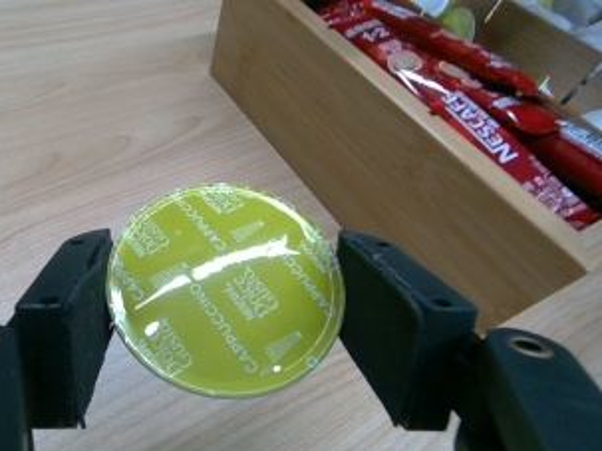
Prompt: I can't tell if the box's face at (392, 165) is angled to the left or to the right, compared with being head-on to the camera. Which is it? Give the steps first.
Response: Normal (right, down, forward): [-0.75, 0.31, -0.58]
Result: Left

